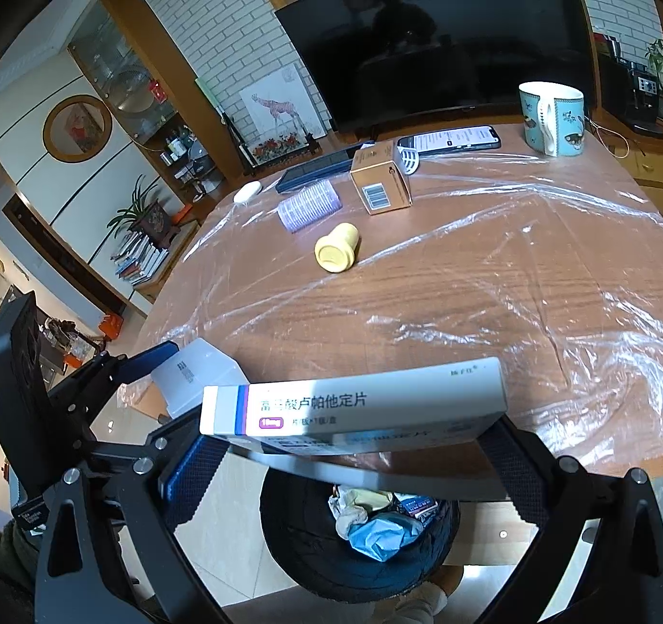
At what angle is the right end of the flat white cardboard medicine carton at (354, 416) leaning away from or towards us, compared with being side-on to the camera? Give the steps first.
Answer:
Ends: right (507, 401); left (200, 414)
Axis, left to right (right, down, forward): [0.99, -0.07, -0.14]
Result: towards by 7 deg
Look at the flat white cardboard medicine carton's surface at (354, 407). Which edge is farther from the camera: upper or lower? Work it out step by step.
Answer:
Normal (right, down, forward): [-0.23, -0.45, -0.86]
Result: upper
